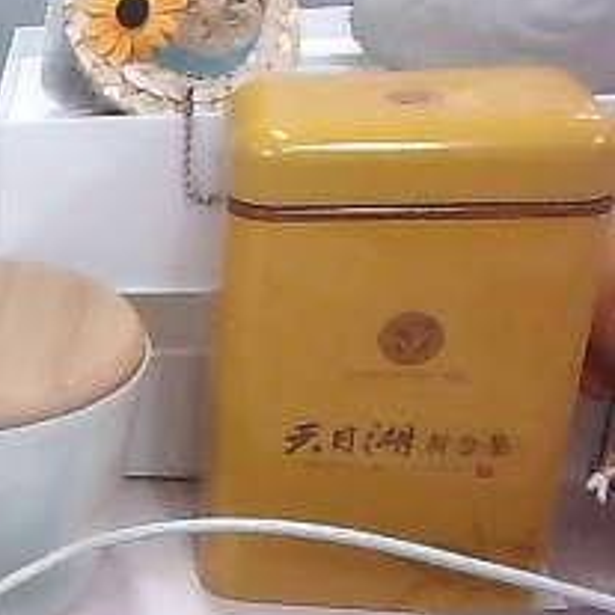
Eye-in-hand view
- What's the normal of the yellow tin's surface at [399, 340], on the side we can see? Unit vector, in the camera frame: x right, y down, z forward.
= x=0.05, y=0.39, z=-0.92
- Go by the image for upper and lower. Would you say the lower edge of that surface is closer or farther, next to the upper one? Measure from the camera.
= Farther
